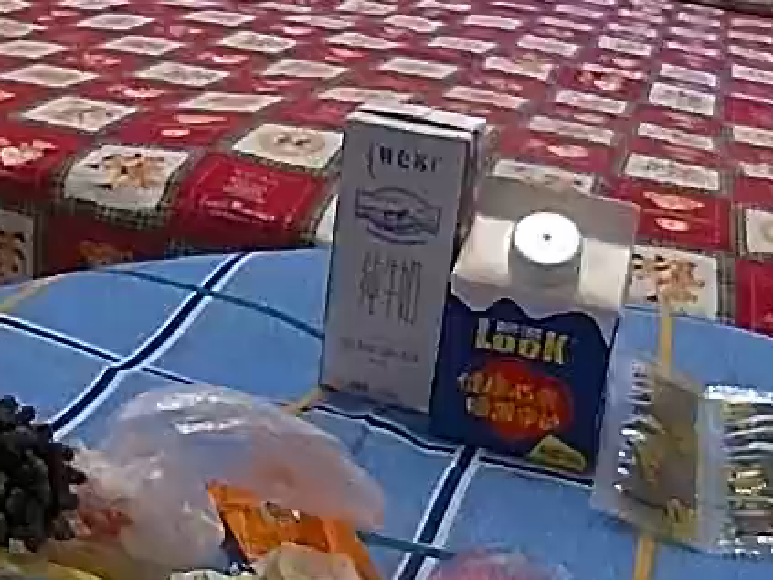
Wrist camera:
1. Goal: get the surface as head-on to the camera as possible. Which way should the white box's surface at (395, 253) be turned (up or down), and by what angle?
Turn it 18 deg up
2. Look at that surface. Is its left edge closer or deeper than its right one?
Deeper
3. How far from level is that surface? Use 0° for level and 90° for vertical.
89 deg
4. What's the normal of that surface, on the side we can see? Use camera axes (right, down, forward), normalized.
[-0.29, 0.33, -0.90]
